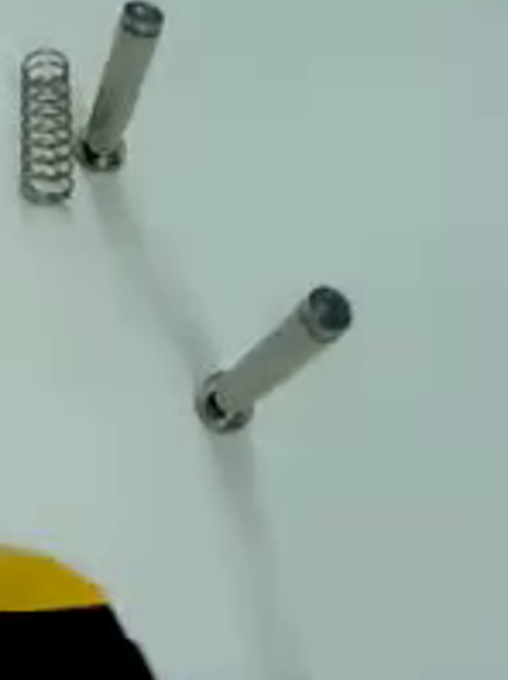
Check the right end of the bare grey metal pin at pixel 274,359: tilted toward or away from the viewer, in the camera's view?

Toward the viewer.

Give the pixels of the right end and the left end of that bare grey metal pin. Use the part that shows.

344,295 and 202,419

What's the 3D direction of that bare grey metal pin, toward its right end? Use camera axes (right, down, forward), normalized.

(0.42, -0.40, -0.82)

